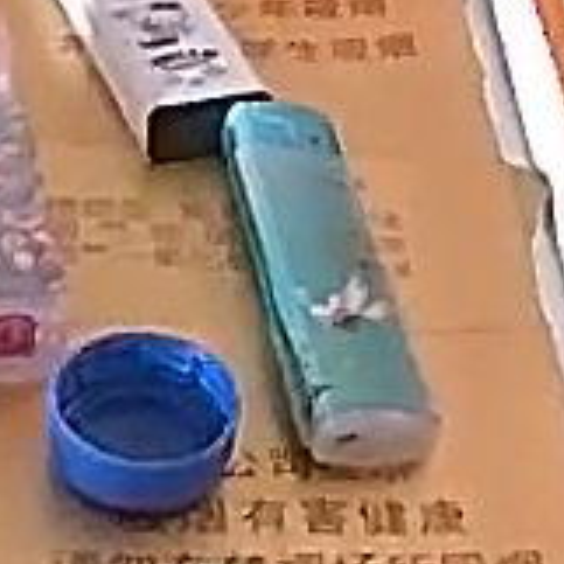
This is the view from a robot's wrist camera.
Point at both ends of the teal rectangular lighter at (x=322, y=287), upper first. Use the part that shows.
(x=268, y=97) and (x=373, y=478)
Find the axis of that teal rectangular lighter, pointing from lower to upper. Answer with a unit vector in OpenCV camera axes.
x=-0.18, y=-0.69, z=0.70
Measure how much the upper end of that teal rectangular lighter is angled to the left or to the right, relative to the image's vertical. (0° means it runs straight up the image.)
15° left
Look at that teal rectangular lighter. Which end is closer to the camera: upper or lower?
lower
